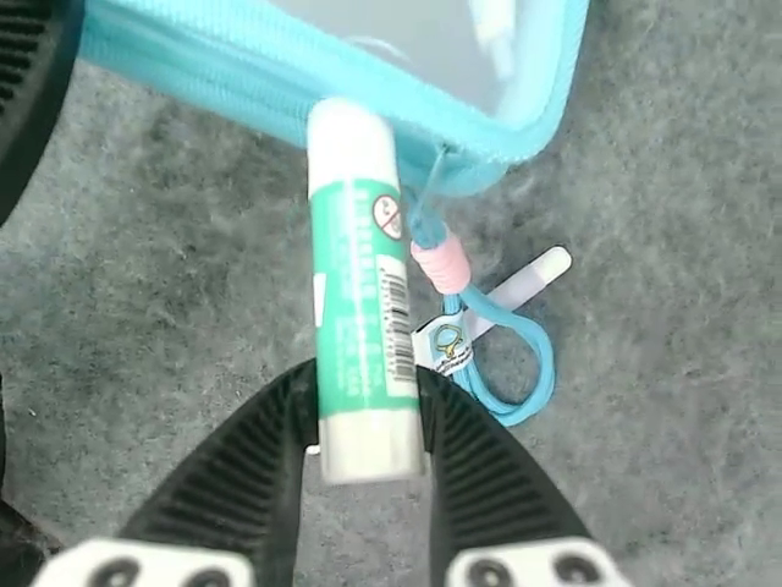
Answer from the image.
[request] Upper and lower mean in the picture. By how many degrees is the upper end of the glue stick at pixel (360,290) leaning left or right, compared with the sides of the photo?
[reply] left by 5°
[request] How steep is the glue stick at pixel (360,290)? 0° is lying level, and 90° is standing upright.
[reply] 33°
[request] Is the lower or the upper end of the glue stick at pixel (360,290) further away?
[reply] the upper end
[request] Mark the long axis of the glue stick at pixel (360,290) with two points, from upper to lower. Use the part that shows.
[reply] (345,98) and (376,480)
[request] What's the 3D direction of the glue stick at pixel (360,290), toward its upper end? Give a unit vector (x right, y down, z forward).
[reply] x=-0.09, y=-0.94, z=0.31
